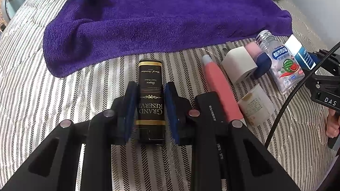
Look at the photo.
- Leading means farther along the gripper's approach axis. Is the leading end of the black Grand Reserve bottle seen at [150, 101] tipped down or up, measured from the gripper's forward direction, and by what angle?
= up by 41 deg
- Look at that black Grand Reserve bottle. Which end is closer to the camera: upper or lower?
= lower
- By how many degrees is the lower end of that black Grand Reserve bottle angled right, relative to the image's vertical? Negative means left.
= -1
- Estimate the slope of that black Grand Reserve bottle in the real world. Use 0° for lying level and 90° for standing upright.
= 5 deg
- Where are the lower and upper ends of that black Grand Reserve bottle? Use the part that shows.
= [150, 143] and [151, 59]
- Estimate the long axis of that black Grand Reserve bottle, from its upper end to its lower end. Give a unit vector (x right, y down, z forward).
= (0.04, 0.96, -0.26)
